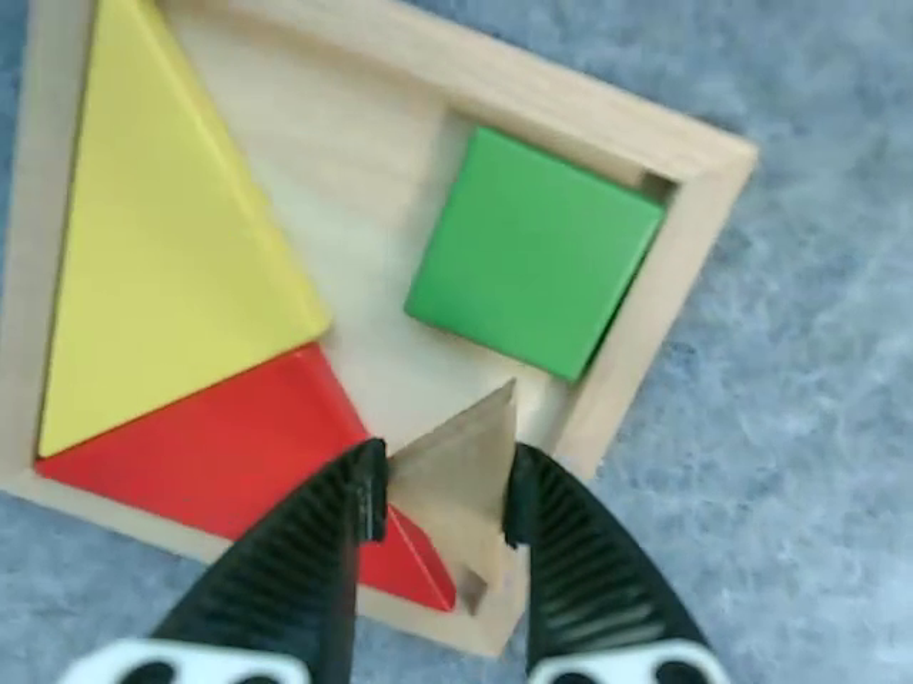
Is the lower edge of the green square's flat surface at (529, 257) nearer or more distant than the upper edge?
More distant.
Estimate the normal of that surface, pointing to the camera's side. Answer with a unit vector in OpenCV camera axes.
x=-0.09, y=0.32, z=-0.94
